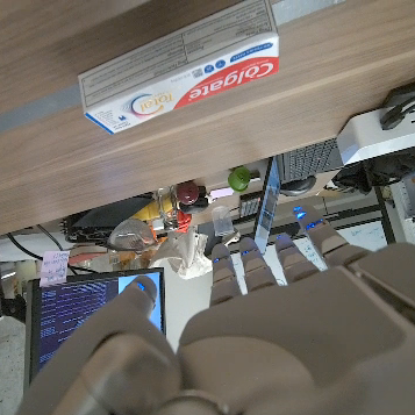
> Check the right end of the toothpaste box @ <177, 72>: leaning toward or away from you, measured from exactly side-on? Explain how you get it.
Ends: right <276, 31>; left <83, 110>
Axis, left to right (right, down, forward): x=0.95, y=-0.25, z=-0.19
Result: toward
